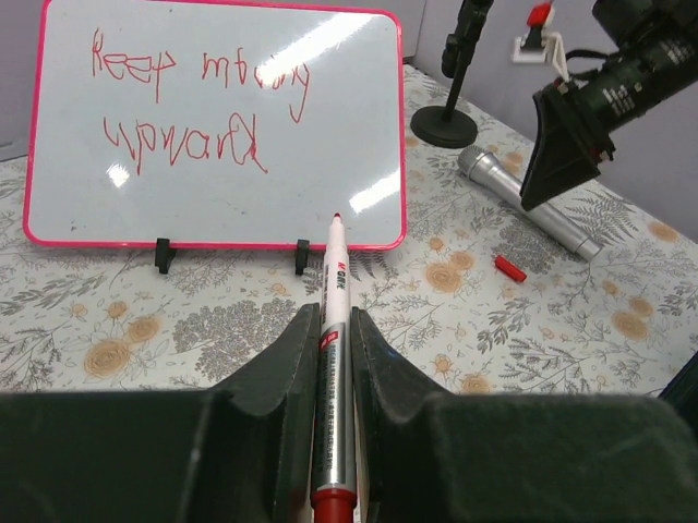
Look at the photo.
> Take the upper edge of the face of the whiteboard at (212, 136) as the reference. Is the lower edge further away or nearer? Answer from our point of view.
Nearer
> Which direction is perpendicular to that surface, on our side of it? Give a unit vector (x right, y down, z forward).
(0.11, -0.11, -0.99)
